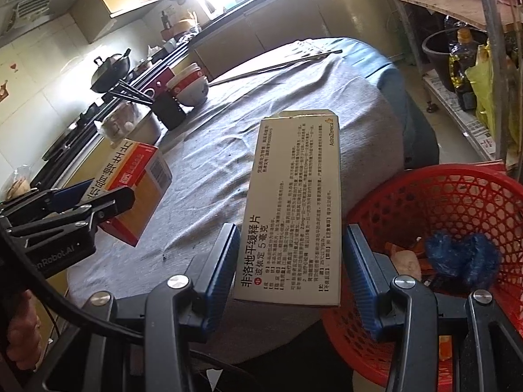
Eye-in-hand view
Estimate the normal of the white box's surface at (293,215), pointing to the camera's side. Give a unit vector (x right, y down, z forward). (-0.25, -0.47, -0.85)
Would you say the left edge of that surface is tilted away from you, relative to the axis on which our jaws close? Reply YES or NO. YES
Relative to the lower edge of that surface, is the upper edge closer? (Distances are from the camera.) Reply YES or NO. NO
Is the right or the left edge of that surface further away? The left edge.
